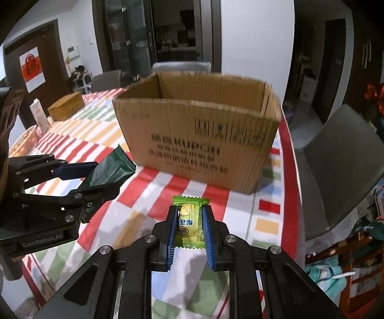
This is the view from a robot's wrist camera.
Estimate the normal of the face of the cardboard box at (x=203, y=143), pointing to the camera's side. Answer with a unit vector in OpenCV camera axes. [-0.35, 0.70, -0.62]
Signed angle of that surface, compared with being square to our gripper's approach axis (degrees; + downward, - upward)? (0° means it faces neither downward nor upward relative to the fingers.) 38
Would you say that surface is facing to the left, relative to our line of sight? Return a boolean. True
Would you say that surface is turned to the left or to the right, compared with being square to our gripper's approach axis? Left
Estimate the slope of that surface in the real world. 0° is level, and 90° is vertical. 89 degrees
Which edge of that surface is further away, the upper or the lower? Lower
